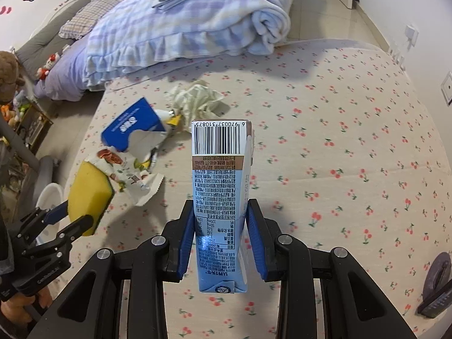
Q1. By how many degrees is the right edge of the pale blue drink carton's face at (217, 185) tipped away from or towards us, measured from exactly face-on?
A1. 6 deg towards us

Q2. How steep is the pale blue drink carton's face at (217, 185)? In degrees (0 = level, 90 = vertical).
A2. 31 deg

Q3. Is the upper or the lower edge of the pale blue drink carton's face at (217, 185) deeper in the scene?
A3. the lower edge

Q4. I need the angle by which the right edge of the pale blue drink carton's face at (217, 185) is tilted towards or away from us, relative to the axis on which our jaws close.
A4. 5 deg towards us

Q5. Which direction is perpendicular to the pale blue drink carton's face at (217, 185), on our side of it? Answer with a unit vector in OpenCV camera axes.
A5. (-0.06, 0.11, -0.99)

